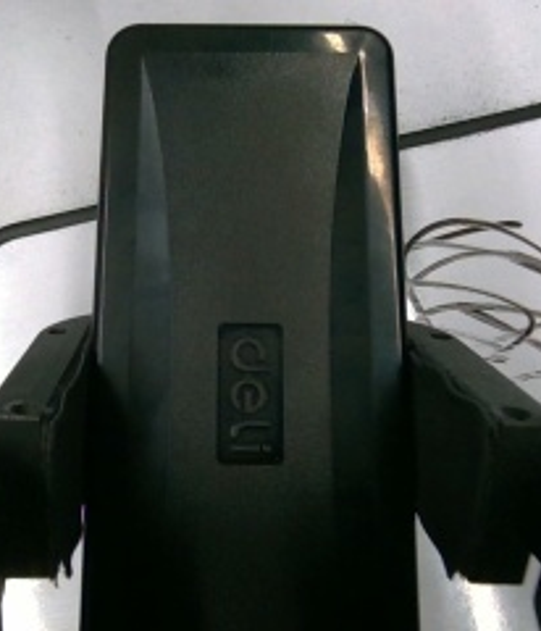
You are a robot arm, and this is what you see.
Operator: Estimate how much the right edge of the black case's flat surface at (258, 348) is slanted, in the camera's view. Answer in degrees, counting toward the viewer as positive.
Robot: -6
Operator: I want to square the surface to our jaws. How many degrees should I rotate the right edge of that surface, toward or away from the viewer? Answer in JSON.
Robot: {"turn": "away", "degrees": 2}
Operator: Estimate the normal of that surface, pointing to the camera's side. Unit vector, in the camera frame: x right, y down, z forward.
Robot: (0.12, -0.16, -0.98)
